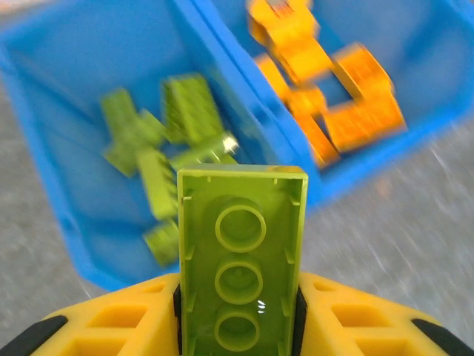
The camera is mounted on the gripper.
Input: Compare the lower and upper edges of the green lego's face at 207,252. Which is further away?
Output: The lower edge
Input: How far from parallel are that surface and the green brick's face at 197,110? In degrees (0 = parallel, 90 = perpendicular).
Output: 21 degrees
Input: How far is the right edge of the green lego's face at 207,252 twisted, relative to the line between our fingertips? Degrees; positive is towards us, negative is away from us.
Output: 1
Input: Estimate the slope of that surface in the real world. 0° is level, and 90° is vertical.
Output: 20 degrees
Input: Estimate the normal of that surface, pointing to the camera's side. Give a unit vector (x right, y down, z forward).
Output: (-0.02, 0.13, -0.99)
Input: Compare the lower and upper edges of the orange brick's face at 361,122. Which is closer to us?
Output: The lower edge
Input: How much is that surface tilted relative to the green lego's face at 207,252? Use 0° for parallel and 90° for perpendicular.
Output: 18 degrees
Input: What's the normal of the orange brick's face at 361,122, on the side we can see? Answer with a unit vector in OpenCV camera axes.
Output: (-0.07, -0.17, -0.98)
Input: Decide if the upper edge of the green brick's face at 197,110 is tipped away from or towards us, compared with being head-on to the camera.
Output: Away from us
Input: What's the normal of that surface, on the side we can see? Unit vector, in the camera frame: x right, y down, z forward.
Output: (0.15, -0.20, -0.97)
